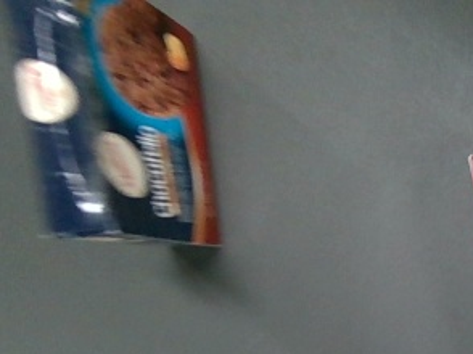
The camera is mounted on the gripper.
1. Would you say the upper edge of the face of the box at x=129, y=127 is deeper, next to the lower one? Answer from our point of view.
Yes
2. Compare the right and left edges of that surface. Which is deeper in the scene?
The right edge
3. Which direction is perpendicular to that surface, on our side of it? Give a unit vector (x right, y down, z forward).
x=0.86, y=-0.13, z=-0.49
